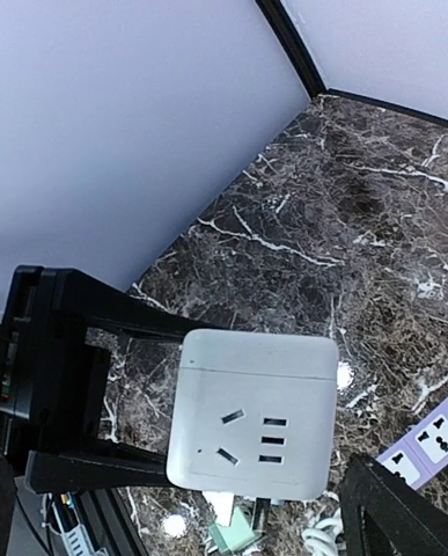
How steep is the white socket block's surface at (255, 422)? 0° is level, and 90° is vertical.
29°
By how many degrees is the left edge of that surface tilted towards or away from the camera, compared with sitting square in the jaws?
11° away
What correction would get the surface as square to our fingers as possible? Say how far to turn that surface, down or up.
Turn it 43° down
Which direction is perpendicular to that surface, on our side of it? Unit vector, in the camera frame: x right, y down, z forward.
[-0.09, -0.30, -0.95]
